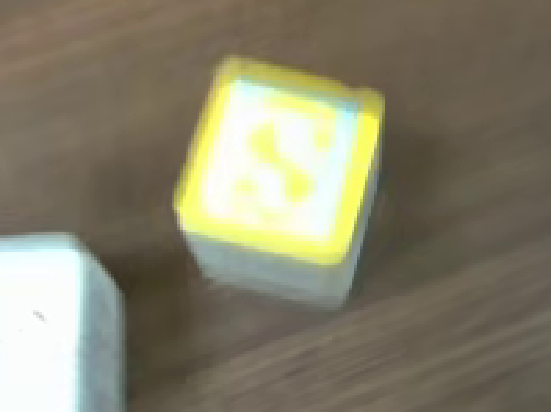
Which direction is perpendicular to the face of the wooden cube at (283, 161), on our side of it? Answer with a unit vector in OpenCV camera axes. (-0.09, -0.31, -0.95)
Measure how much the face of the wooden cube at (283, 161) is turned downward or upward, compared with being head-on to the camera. upward by 21°
